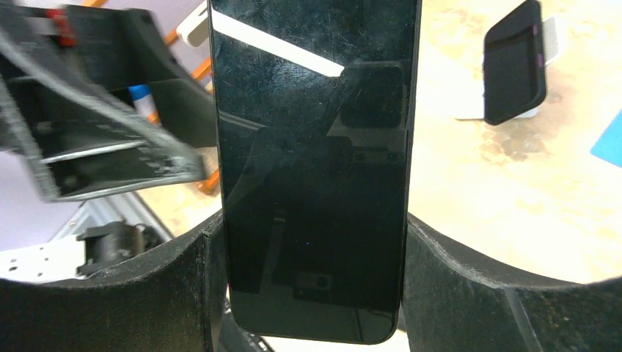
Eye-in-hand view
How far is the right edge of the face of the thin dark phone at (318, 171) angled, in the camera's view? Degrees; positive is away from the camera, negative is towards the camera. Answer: -6
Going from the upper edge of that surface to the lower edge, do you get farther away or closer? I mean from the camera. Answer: farther away
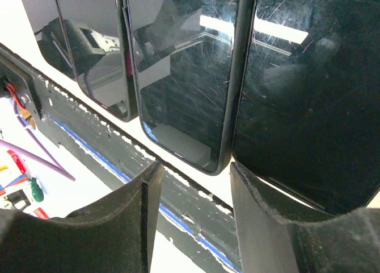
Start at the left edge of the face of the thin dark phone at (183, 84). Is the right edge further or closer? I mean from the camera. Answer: closer
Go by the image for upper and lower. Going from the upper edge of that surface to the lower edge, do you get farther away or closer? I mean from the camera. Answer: farther away
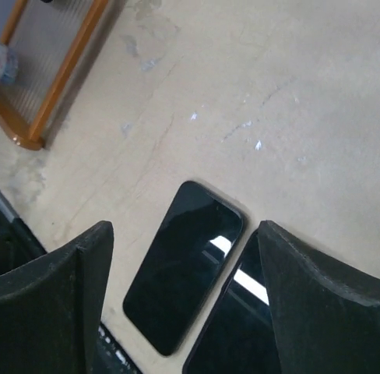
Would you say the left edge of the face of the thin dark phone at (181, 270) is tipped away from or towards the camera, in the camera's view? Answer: away
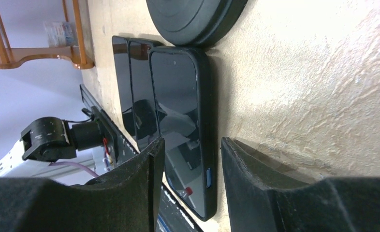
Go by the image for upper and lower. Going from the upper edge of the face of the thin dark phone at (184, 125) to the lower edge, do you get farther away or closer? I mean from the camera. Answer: farther away
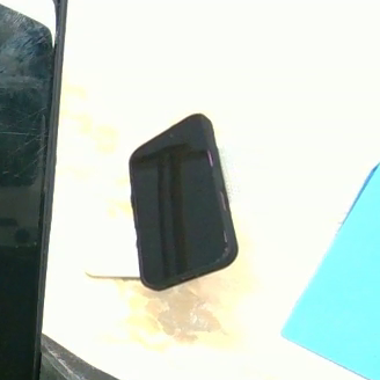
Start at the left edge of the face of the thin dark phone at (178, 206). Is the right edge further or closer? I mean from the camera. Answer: closer
